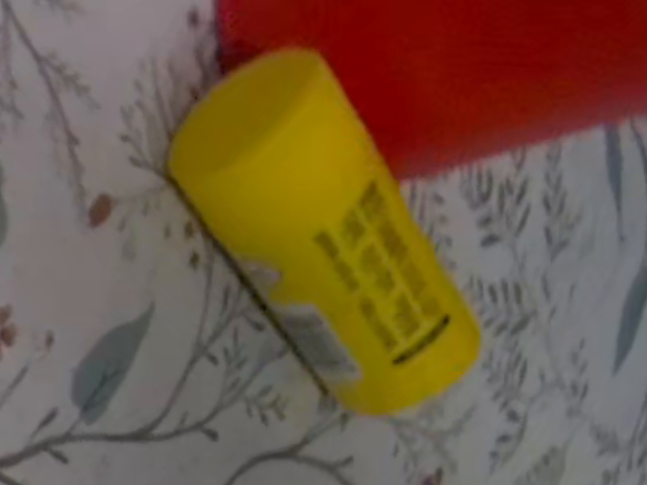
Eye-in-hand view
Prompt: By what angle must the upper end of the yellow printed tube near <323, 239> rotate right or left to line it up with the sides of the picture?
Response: turn it right by 31°

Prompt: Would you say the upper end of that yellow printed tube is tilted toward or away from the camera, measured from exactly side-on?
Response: toward

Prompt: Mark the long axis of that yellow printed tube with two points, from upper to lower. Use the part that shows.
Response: <226, 77> and <421, 402>

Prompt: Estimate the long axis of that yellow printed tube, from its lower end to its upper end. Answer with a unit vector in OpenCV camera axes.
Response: (-0.38, -0.62, -0.68)

